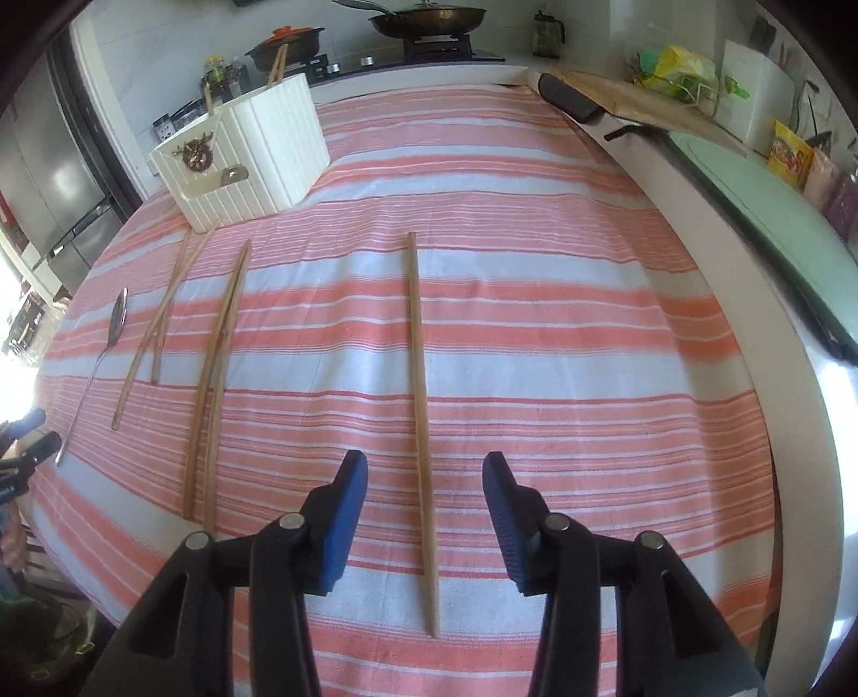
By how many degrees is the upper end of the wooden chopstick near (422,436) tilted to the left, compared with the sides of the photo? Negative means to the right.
3
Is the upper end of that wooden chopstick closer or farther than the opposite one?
Farther
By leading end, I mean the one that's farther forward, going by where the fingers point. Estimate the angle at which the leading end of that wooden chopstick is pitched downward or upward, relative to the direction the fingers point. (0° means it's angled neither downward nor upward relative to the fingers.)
Upward by 45°
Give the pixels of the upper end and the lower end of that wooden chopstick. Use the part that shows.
(410,232) and (435,637)
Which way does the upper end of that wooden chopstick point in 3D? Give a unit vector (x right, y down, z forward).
x=-0.07, y=-0.83, z=0.56
